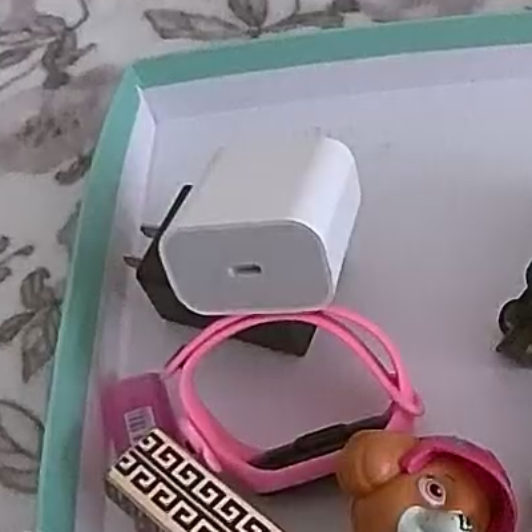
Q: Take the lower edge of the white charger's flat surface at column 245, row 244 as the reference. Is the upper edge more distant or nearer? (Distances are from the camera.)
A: nearer
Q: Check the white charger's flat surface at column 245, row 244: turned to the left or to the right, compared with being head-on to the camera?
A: left
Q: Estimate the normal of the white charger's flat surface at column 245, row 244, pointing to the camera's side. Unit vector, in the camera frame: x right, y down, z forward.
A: (-0.27, 0.56, -0.78)
